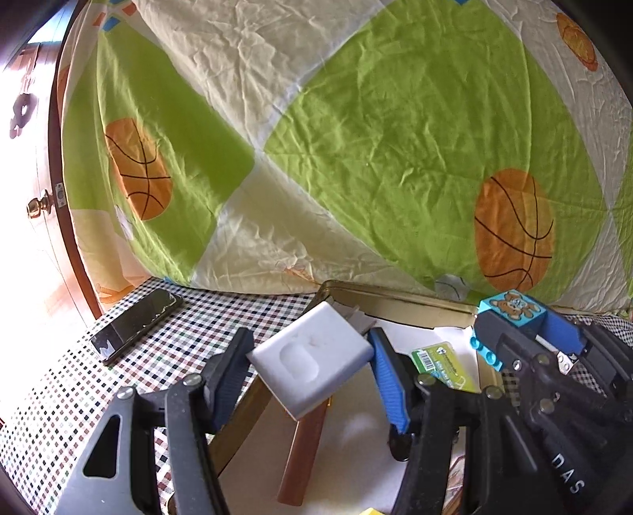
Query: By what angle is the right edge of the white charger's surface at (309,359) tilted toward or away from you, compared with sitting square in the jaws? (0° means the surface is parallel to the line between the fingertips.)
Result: 1 degree away
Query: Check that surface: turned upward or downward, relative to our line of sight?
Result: up
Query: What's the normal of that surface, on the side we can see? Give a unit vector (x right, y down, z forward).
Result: x=0.05, y=-0.67, z=-0.75
